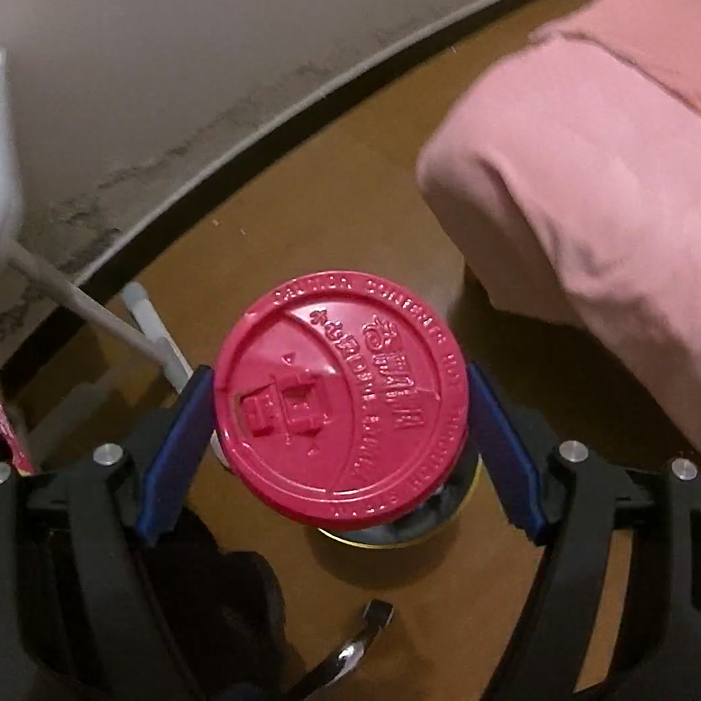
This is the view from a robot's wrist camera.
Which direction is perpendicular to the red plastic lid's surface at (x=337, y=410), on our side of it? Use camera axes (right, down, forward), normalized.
x=-0.10, y=-0.26, z=-0.96
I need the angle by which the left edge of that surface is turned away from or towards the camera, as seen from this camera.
7 deg away
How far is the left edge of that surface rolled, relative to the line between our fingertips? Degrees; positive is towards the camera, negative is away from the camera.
-7
